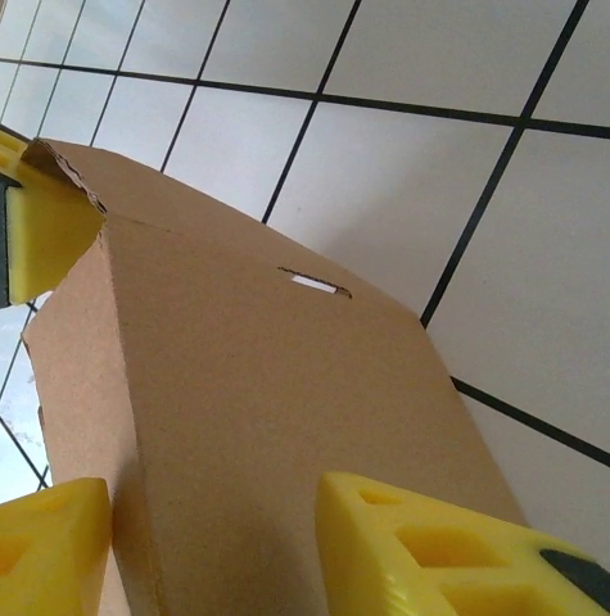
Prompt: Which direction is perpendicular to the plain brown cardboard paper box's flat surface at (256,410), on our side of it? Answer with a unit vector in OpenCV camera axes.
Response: x=0.73, y=-0.49, z=-0.47

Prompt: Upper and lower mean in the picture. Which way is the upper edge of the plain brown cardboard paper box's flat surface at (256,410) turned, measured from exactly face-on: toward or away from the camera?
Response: Away

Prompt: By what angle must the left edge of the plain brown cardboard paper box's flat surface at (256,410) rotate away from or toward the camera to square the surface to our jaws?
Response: Turn it 40 degrees away from the camera

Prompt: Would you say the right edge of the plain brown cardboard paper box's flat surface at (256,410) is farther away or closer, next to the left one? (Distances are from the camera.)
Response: Farther away

